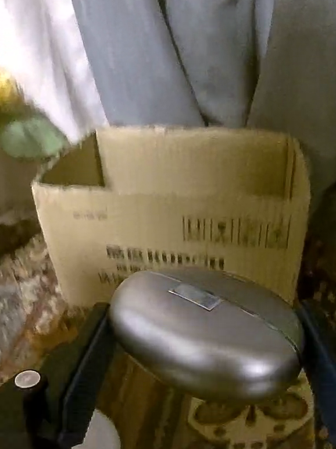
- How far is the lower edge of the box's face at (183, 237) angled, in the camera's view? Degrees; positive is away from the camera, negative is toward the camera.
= 38
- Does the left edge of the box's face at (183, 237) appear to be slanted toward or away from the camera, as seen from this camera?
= away
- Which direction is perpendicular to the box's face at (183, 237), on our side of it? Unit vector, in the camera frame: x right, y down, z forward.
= x=-0.23, y=0.57, z=-0.79
